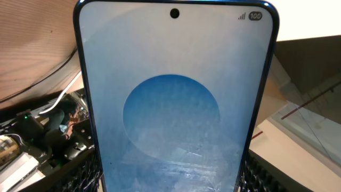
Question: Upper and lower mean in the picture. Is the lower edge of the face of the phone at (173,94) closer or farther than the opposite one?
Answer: farther

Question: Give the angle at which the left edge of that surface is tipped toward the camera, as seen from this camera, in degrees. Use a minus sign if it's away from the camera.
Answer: -2

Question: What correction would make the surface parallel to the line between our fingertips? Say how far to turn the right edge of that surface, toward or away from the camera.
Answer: turn it 2° away from the camera

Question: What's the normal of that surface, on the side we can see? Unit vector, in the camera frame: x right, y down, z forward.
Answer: [-0.04, 0.38, -0.93]

